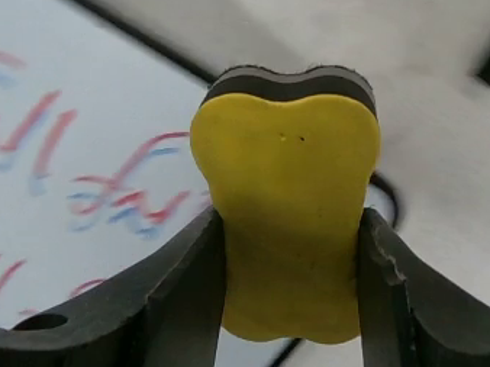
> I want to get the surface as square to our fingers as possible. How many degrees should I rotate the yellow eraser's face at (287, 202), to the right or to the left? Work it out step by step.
Normal (right, down, forward): [-0.15, 0.53, -0.84]
Fingers: [0.08, -0.80, 0.59]
Result: Turn it 2 degrees right
